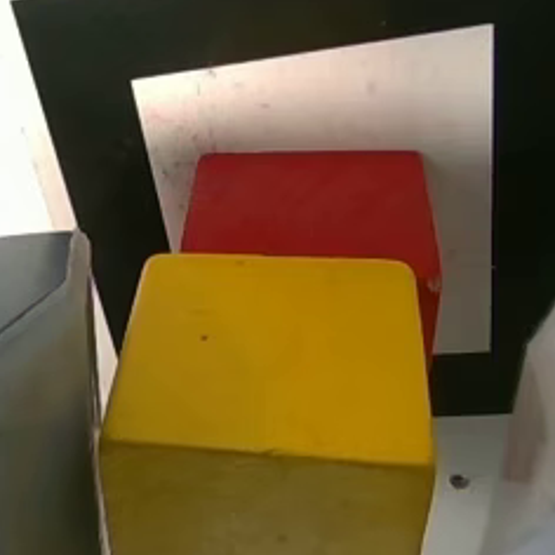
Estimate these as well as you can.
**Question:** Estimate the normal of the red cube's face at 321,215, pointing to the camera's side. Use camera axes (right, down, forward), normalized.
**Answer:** [-0.02, -0.81, -0.58]

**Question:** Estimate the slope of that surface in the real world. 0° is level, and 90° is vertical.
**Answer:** 90 deg

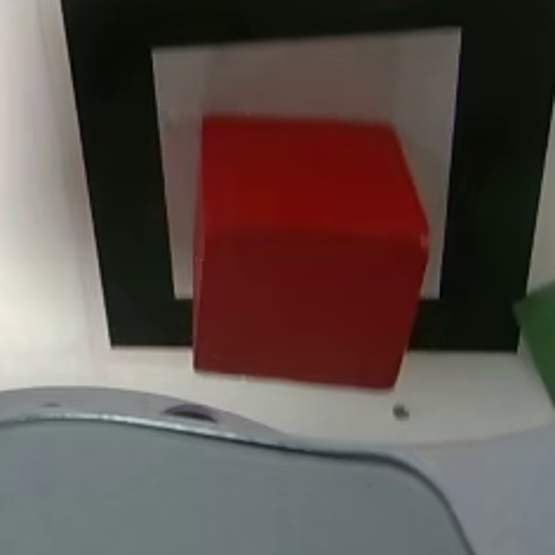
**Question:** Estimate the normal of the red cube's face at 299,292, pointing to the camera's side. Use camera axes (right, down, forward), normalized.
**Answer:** [0.03, 0.65, -0.76]

